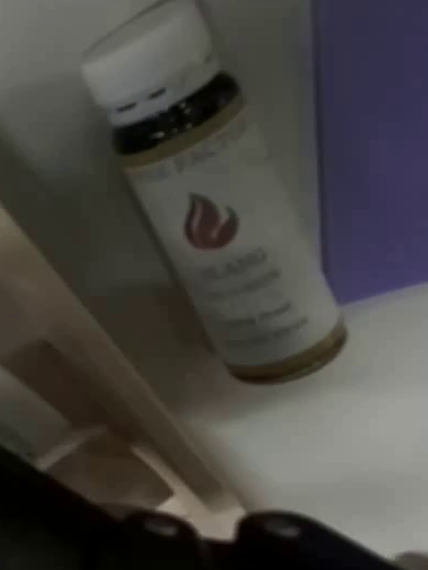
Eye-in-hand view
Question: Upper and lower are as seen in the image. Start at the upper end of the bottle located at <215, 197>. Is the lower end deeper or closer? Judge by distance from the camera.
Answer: Deeper

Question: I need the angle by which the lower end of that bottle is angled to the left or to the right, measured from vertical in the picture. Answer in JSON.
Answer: {"direction": "right", "degrees": 26}

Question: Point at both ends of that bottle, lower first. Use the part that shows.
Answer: <301, 376> and <130, 20>

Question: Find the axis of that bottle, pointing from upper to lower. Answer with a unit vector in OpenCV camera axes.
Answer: x=0.39, y=0.83, z=0.39

